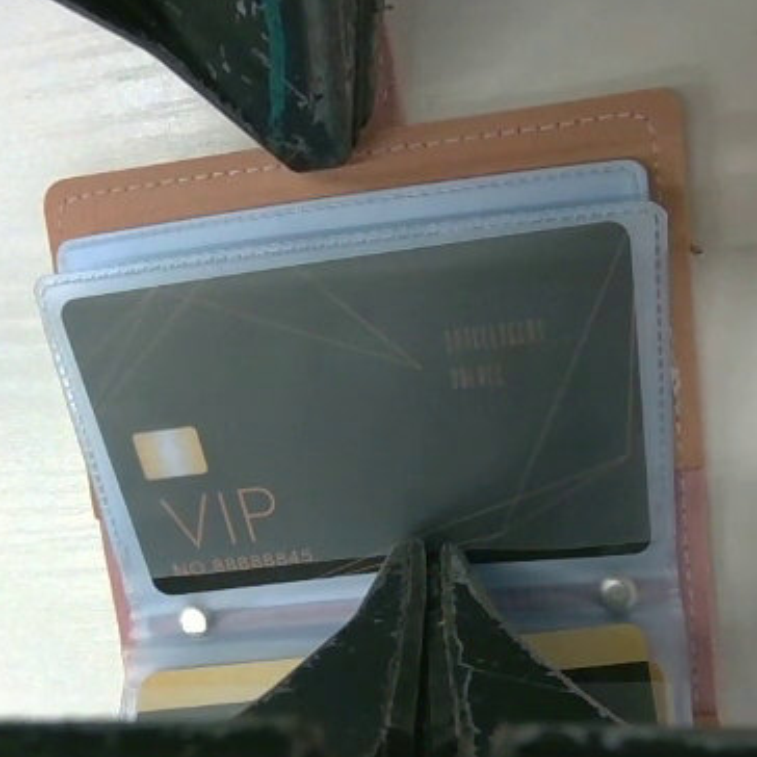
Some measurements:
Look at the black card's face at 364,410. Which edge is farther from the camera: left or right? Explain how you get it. Normal (right, down, forward): (-0.14, 0.33, -0.93)
Result: The left edge
